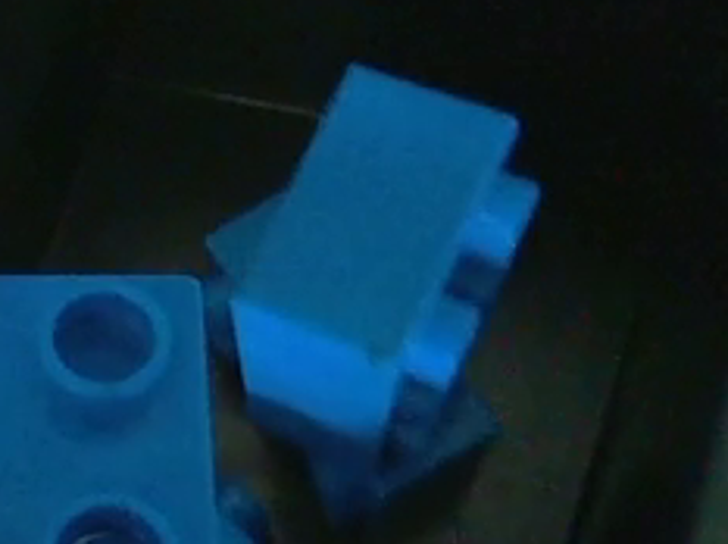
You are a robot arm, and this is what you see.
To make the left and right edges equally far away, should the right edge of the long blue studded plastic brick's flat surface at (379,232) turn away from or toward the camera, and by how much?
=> Turn it 4° toward the camera.
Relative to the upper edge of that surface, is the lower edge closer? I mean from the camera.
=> Yes.
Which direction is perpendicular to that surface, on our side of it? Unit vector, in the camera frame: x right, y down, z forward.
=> x=0.06, y=-0.38, z=-0.92
